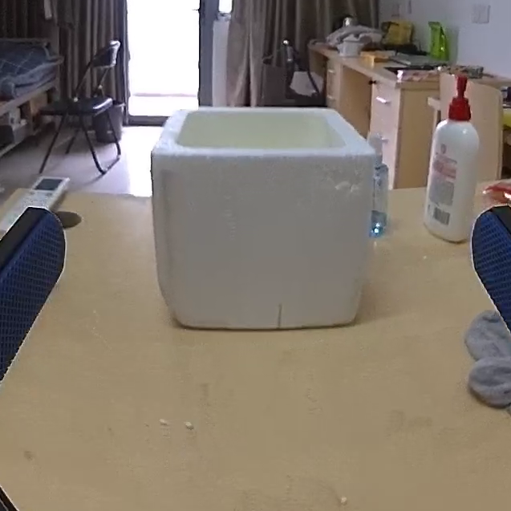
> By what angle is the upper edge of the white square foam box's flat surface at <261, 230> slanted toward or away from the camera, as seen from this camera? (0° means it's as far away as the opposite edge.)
toward the camera by 26 deg
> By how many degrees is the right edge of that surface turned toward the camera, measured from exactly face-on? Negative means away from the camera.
-4
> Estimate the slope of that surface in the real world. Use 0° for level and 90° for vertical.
89 deg
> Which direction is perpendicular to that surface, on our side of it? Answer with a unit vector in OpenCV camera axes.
[0.05, 0.48, -0.87]
